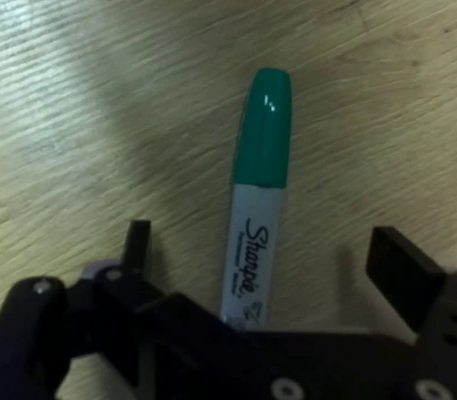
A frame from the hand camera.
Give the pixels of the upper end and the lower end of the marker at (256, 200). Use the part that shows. (275, 69) and (239, 329)
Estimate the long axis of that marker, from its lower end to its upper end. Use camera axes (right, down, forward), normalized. [0.13, -0.99, -0.06]
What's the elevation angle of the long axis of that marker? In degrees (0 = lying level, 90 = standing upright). 4°.
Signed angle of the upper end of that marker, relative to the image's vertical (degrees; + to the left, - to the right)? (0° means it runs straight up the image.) -8
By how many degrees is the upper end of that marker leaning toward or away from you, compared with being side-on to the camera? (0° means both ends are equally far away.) 3° toward me.
